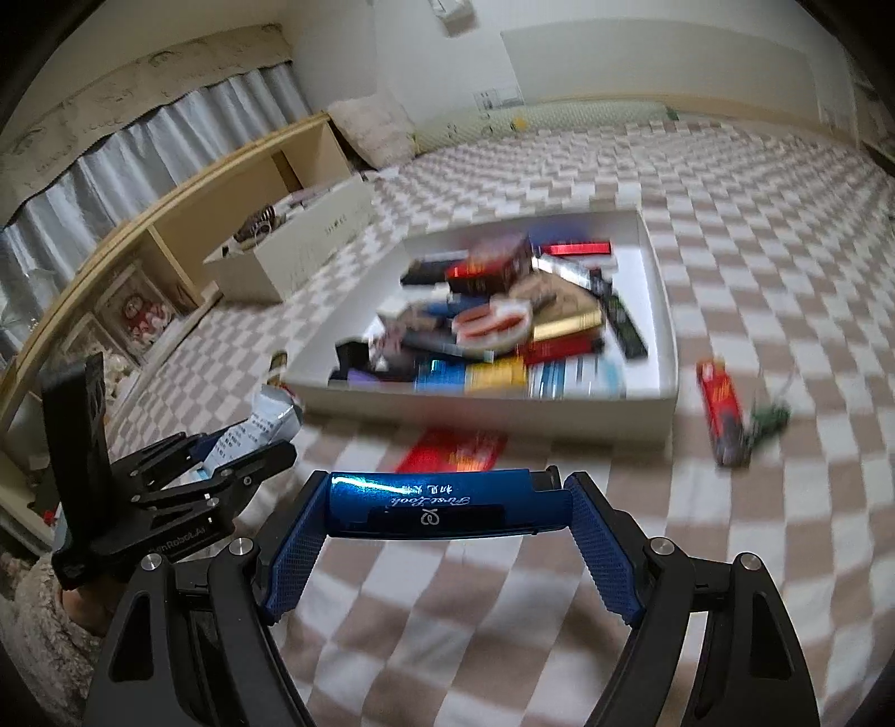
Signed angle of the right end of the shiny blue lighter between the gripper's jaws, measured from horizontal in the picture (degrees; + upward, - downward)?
2

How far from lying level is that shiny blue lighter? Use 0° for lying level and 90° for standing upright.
17°

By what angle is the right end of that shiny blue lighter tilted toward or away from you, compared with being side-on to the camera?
1° away

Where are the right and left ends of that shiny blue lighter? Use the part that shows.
column 571, row 496 and column 326, row 506

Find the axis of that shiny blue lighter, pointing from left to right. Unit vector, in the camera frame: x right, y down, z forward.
(1.00, -0.03, 0.03)

